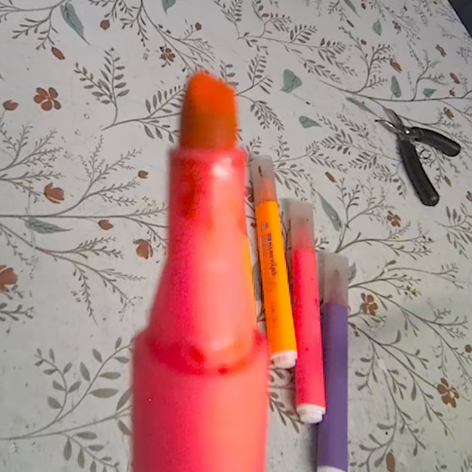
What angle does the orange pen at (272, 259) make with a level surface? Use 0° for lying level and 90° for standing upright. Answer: 0 degrees
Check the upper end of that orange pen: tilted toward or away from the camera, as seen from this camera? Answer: away from the camera
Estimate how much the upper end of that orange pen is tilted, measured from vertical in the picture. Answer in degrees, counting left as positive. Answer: 6
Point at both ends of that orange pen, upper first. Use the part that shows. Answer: (261, 155) and (284, 368)
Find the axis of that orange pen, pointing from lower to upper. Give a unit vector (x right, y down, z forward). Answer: (-0.06, -0.86, 0.51)
